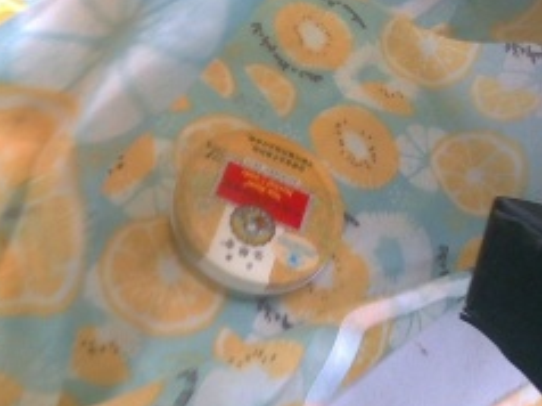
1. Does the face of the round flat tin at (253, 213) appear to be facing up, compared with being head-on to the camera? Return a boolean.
true
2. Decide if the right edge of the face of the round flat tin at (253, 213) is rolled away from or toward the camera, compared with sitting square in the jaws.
away
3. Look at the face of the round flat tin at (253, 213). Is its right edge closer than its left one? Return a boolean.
false
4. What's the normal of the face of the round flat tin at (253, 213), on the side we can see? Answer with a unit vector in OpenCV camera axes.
x=0.30, y=-0.49, z=-0.82
